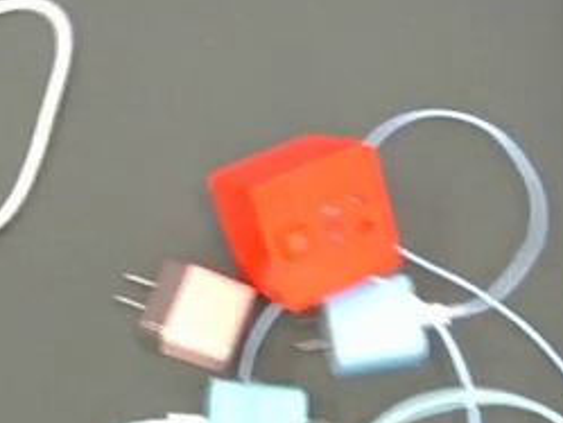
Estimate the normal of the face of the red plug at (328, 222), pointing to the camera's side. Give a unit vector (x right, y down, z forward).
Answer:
x=0.31, y=0.04, z=-0.95
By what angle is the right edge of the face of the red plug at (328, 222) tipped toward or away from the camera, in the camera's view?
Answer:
21 degrees away from the camera
